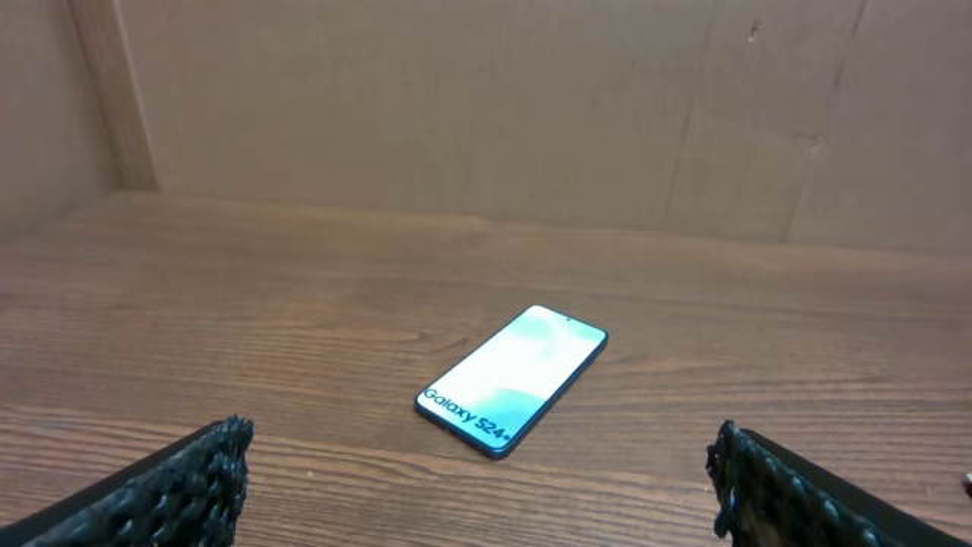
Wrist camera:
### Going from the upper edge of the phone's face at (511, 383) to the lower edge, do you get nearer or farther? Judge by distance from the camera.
Nearer

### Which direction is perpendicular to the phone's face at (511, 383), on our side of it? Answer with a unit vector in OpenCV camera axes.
[0.03, -0.87, -0.50]

